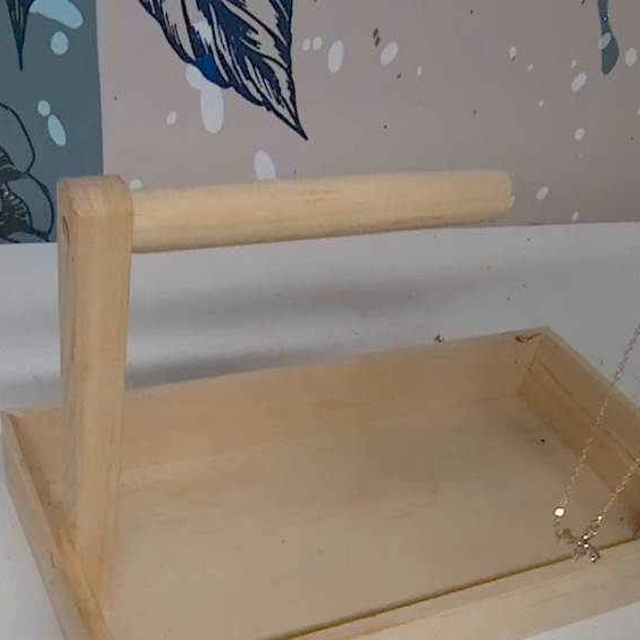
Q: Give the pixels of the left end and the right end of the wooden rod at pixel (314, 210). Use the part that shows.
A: (130, 226) and (512, 194)
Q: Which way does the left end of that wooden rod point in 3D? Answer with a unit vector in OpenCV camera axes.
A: (-0.85, 0.08, -0.52)
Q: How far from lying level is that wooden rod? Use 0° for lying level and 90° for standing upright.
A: 0 degrees
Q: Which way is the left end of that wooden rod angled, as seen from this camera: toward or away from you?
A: Toward
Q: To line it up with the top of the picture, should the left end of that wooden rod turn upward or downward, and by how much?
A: Turn it up by 5 degrees
